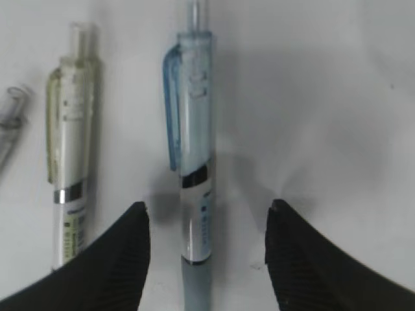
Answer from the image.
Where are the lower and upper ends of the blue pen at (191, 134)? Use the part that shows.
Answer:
(198, 266) and (185, 0)
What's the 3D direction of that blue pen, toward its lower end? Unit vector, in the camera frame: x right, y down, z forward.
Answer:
[0.03, 0.95, 0.31]
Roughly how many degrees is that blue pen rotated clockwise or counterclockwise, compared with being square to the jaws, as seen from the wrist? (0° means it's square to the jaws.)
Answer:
2 degrees CCW
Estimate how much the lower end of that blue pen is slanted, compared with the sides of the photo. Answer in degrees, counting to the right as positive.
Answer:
3
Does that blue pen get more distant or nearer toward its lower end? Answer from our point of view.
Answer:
More distant
